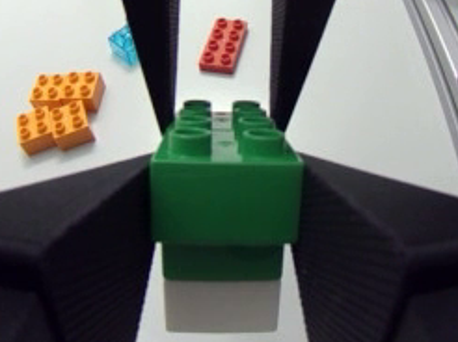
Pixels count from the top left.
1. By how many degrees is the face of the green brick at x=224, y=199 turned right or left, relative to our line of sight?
0°
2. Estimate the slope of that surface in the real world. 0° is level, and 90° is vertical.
49°
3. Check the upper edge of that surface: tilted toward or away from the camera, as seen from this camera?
toward the camera
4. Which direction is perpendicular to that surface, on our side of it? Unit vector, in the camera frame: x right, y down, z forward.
[0.02, 0.32, -0.95]
